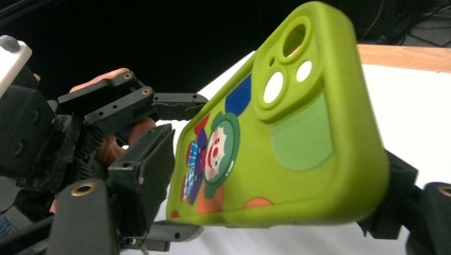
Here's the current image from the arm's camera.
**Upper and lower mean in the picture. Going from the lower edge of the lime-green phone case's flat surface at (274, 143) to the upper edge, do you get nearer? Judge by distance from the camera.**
no

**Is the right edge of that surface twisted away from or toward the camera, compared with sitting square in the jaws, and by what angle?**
62 degrees toward

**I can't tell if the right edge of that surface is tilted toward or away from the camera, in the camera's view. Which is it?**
toward

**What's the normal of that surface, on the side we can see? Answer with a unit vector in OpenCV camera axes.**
(-0.88, -0.24, -0.41)

